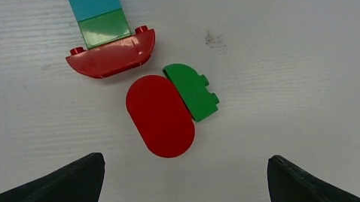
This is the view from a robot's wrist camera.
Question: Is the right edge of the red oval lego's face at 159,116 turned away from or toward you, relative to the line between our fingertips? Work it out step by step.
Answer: Normal (right, down, forward): [0.14, 0.04, -0.99]
Line between the fingertips: [1.00, 0.00, -0.05]
Result: Away.

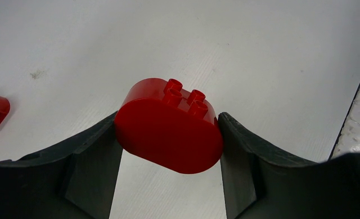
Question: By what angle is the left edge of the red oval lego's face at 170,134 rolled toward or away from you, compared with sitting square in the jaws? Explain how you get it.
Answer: Normal (right, down, forward): [-0.03, 0.45, -0.89]
Line between the fingertips: [1.00, 0.00, 0.01]
Result: Away by 2 degrees.

